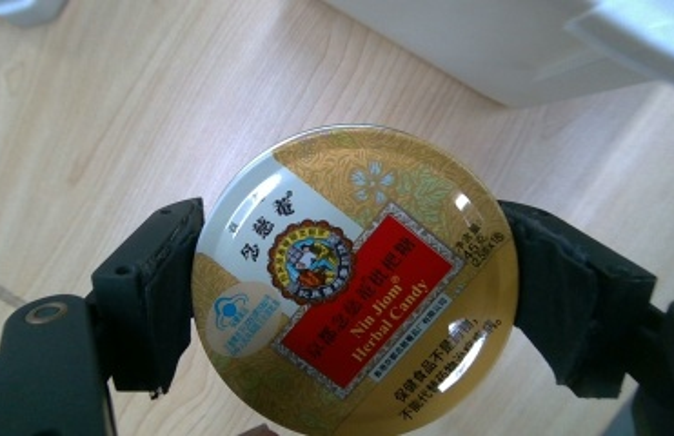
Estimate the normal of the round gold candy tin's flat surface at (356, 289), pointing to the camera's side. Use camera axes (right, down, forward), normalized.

[0.07, 0.12, -0.99]

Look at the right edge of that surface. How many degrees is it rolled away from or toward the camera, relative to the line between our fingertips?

0 degrees

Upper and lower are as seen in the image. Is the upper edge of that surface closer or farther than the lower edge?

Closer

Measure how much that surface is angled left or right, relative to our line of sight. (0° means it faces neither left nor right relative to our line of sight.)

7 degrees right

